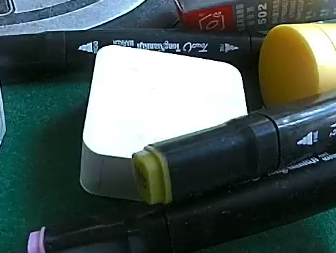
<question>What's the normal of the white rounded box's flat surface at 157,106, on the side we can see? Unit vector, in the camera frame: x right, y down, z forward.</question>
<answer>(0.20, -0.60, -0.78)</answer>
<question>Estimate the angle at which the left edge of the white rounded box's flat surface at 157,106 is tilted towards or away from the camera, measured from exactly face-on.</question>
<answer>Towards by 13 degrees</answer>
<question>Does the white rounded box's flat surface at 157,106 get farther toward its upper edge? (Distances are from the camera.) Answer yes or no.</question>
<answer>Yes</answer>
